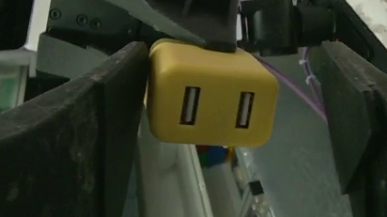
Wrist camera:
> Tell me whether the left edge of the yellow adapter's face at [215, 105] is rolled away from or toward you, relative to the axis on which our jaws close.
toward
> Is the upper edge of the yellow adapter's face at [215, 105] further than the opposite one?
no
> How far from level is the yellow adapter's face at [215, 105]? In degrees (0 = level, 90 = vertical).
78 degrees
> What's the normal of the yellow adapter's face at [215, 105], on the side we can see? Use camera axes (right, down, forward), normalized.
[0.03, 0.33, -0.94]
